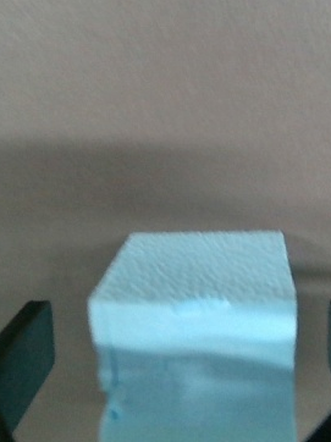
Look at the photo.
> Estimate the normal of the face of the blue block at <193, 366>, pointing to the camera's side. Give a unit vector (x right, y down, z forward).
(-0.13, 0.26, -0.96)
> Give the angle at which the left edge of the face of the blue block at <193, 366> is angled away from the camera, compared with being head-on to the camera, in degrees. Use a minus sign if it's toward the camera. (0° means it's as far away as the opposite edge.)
4
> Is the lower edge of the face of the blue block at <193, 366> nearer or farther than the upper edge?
farther
